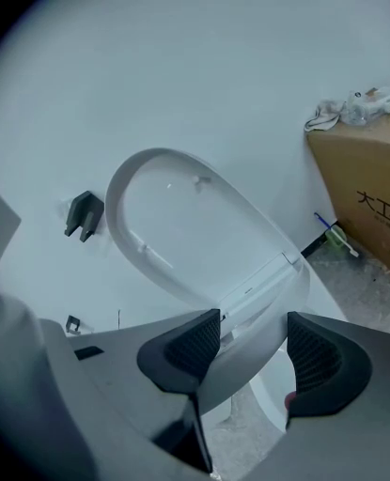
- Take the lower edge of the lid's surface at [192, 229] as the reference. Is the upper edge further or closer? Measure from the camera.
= closer
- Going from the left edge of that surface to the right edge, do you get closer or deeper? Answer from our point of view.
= closer
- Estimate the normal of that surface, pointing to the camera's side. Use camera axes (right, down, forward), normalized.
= [-0.17, 0.46, -0.87]
